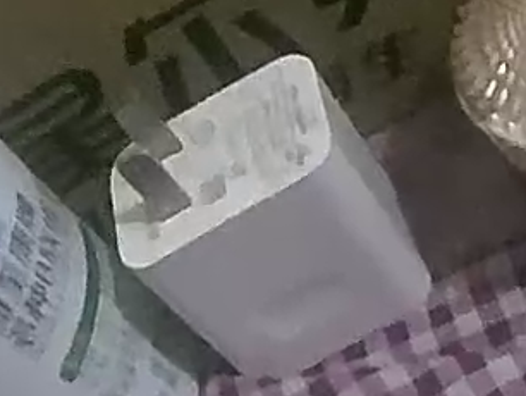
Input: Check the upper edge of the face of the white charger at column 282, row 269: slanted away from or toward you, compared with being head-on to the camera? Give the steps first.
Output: Normal (right, down, forward): x=0.17, y=0.72, z=-0.67
Result: Toward me
